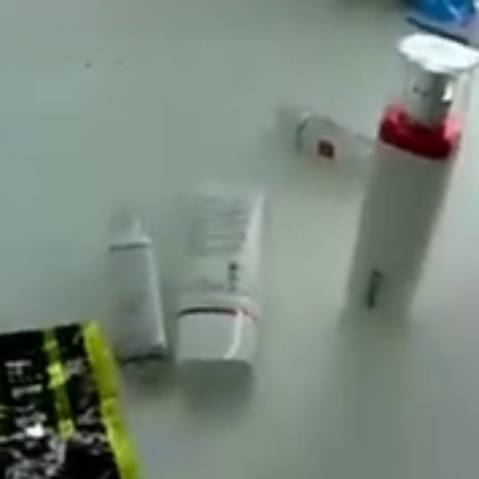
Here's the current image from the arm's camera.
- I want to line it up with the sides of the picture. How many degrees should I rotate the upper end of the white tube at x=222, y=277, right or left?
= Turn it 4 deg left
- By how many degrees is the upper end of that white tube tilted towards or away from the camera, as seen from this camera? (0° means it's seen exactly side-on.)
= 55 deg away
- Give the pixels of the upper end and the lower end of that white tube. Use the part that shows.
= x=229, y=187 and x=216, y=366
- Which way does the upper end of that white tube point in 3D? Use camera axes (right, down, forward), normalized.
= x=0.02, y=-0.55, z=0.84
